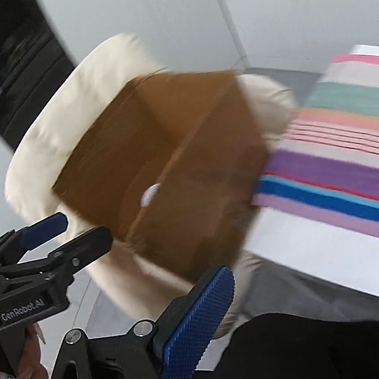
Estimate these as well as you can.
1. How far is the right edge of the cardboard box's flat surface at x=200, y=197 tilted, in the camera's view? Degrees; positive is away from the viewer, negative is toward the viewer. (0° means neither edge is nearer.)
48
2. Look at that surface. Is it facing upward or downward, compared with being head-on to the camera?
Downward
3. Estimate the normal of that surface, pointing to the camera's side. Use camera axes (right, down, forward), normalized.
[0.70, 0.20, -0.69]
